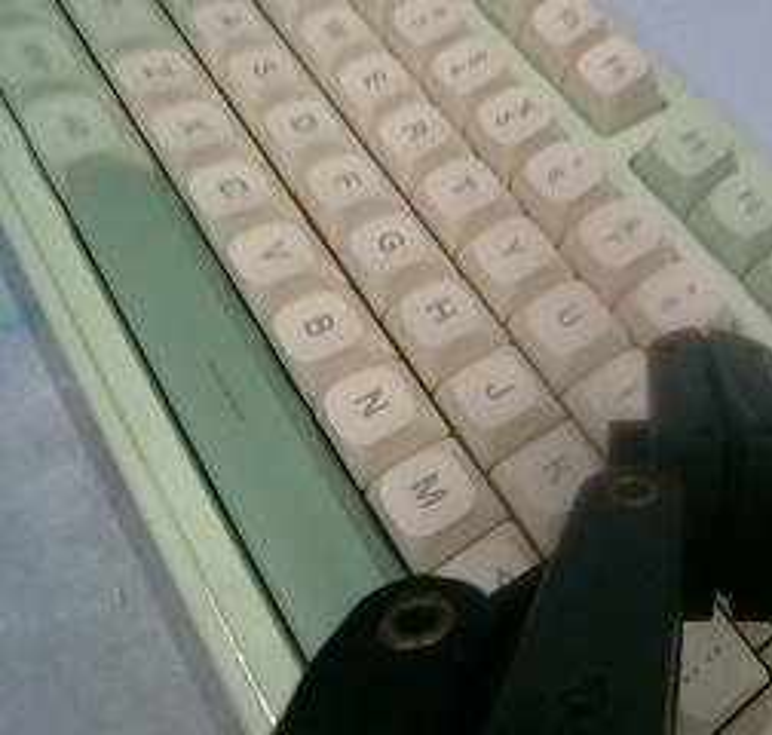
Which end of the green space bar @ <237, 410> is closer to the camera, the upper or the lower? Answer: lower
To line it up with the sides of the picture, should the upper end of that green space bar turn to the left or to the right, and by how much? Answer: turn it right by 30°
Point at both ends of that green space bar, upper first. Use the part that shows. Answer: <97, 164> and <359, 624>
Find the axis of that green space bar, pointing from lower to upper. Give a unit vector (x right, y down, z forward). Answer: [-0.46, -0.73, 0.51]
